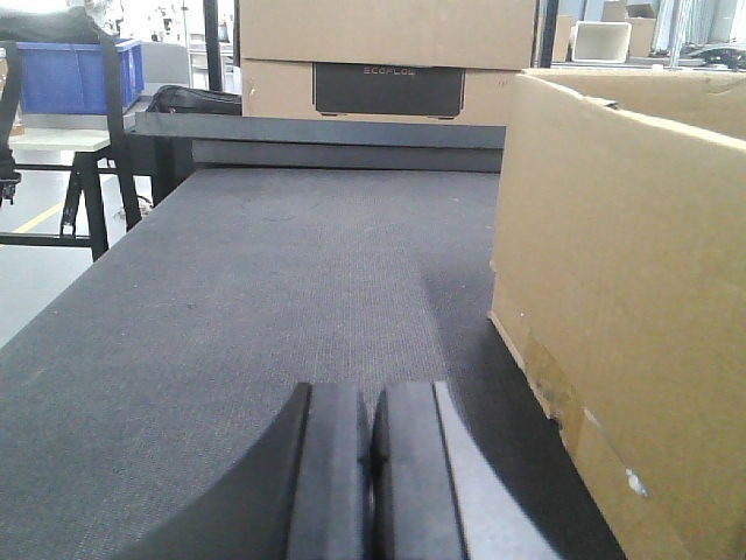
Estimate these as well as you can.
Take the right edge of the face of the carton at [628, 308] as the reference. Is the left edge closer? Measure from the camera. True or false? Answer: false
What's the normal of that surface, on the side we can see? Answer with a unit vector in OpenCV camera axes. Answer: x=-1.00, y=0.04, z=-0.06
